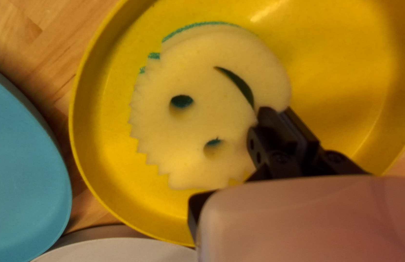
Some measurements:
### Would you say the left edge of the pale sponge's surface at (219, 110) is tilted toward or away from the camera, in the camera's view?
Toward.

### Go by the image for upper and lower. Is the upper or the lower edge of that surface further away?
Lower.

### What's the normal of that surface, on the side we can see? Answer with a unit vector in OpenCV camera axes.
x=0.11, y=0.47, z=-0.88

